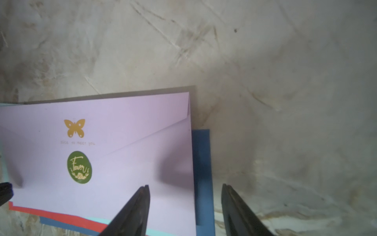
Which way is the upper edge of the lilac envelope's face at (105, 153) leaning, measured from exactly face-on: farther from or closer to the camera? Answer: Closer
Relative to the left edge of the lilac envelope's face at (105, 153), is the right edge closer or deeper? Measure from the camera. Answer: Closer
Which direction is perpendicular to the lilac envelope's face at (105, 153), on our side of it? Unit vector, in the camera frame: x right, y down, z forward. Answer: [-0.21, 0.15, -0.97]
